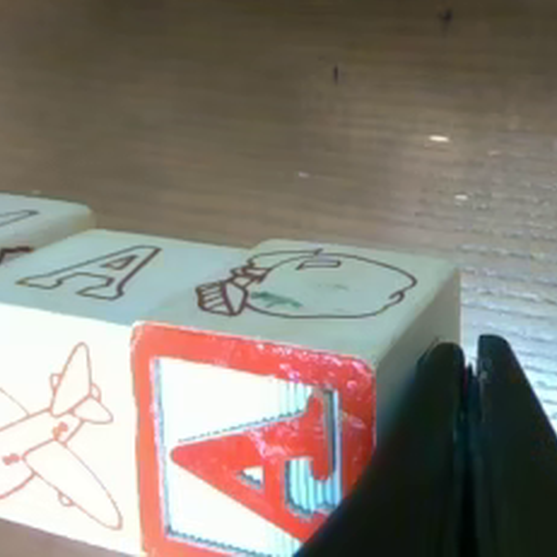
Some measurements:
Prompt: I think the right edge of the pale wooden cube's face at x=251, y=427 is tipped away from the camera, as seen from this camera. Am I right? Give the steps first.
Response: Normal (right, down, forward): [-0.44, 0.32, -0.84]
Result: No.

